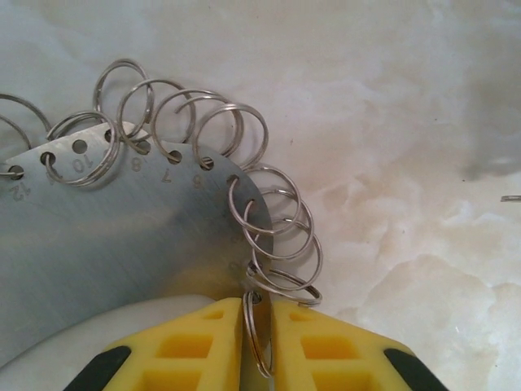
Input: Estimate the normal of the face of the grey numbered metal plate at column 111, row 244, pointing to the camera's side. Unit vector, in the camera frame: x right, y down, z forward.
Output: [0.13, 0.00, -0.99]
